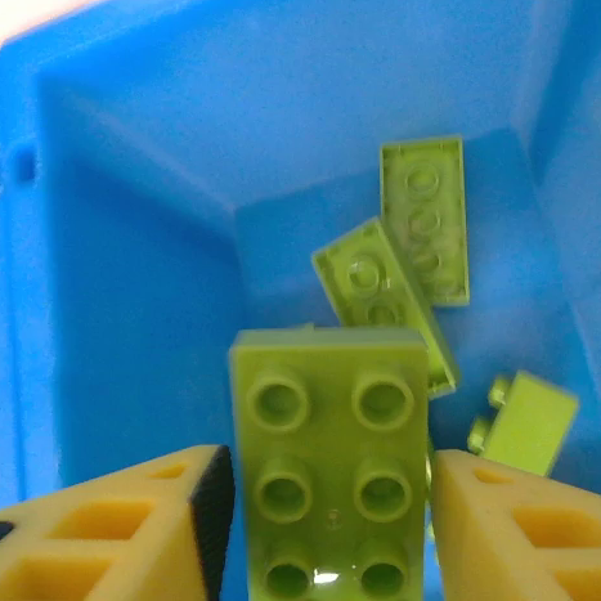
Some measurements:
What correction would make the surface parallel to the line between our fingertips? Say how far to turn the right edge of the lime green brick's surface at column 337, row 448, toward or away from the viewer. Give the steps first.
Normal (right, down, forward): (-0.09, 0.17, -0.98)
Line between the fingertips: (1.00, 0.01, -0.05)
Result: turn it 2 deg away from the viewer

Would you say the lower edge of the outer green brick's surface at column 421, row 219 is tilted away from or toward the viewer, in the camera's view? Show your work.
Normal (right, down, forward): (-0.29, -0.15, -0.94)
Result: toward

